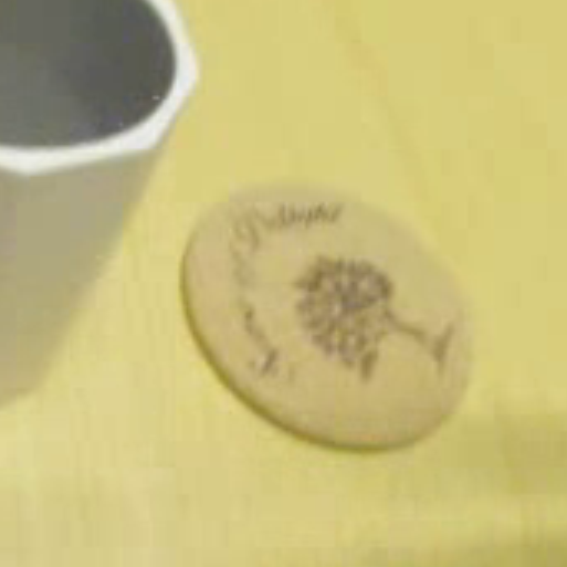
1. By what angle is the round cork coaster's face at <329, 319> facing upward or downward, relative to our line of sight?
35 degrees up
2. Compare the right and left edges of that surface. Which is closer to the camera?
left
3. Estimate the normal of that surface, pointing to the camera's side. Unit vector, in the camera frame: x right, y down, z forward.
[0.40, -0.54, -0.74]
